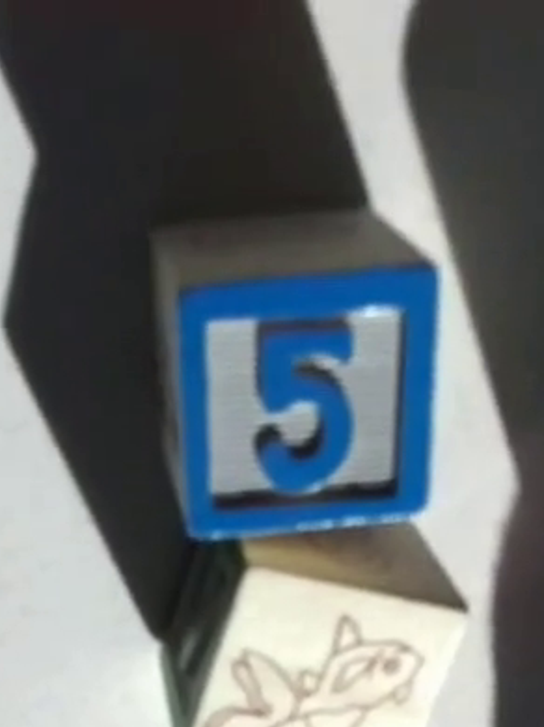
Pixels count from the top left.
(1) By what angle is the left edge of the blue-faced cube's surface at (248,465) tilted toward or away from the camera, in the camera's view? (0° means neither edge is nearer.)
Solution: toward the camera by 12°
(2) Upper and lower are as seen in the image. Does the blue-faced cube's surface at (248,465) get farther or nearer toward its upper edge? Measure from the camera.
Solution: nearer
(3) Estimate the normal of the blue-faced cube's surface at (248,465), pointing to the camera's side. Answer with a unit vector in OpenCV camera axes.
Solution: x=0.20, y=0.30, z=-0.93
